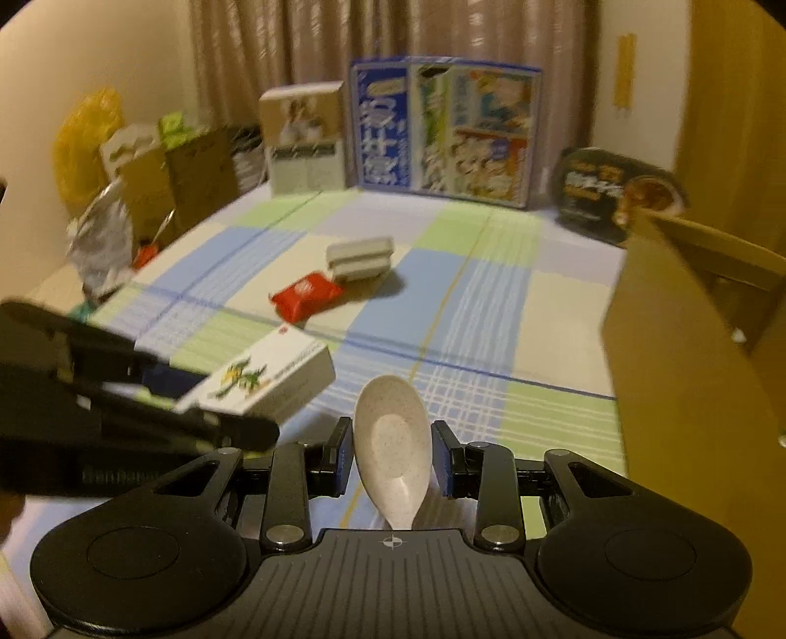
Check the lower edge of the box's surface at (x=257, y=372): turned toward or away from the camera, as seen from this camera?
toward
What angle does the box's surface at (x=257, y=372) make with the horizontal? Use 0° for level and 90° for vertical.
3 degrees
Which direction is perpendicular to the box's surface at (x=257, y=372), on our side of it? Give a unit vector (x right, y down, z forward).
[-0.04, -0.80, -0.60]
